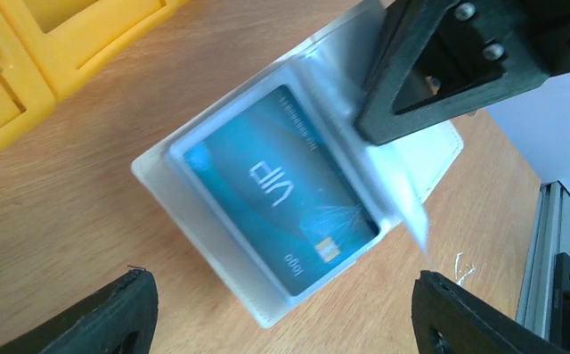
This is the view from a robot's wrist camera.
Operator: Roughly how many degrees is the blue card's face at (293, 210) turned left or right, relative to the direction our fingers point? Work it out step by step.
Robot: Normal (right, down, forward): [0.06, 0.04, -1.00]
Fingers: [0.01, -0.46, 0.89]
Result: Right by 4 degrees.
